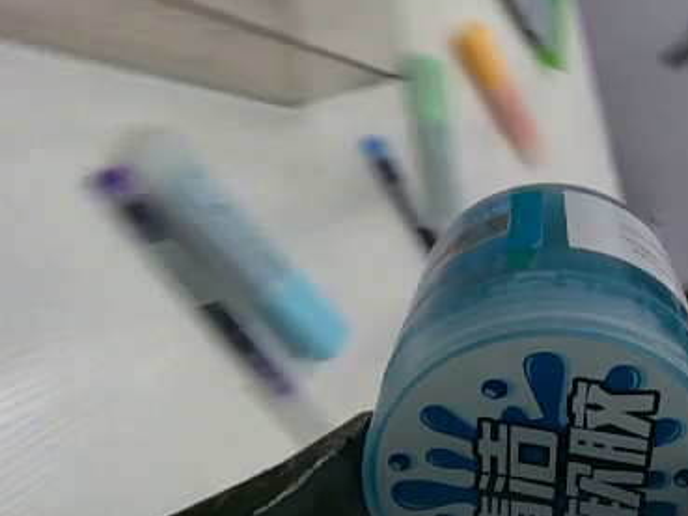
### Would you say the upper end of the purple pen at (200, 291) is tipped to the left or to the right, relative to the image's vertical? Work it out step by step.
Ends: upper (105, 170); lower (285, 398)
Result: Left.

